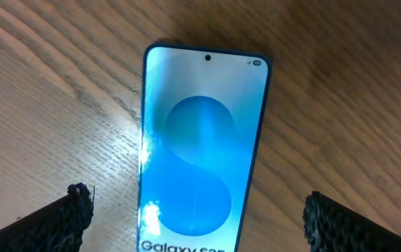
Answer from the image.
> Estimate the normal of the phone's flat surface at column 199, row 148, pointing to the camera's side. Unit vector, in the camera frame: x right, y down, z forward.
x=-0.02, y=0.27, z=-0.96
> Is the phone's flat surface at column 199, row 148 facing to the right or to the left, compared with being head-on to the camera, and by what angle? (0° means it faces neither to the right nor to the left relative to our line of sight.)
To the left by 2°
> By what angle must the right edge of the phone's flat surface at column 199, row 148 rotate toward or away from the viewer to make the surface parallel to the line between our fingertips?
Turn it away from the viewer by 2°
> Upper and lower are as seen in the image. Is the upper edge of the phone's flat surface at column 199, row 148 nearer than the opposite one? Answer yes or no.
Yes
